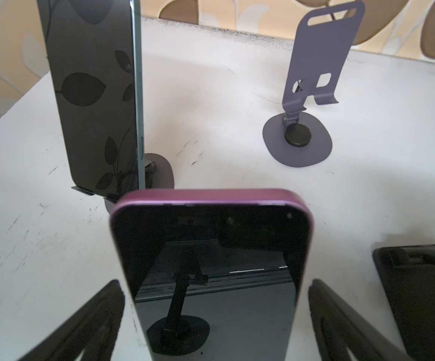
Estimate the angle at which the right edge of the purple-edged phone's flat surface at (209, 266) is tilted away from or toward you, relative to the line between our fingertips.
Toward me by 2°
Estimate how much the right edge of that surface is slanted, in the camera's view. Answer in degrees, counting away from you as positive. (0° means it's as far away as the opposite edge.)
-5
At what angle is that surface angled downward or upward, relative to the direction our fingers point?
0°
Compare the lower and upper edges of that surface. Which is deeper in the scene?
The lower edge
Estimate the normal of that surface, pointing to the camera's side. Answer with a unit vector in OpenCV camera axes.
[-0.03, 0.48, -0.88]
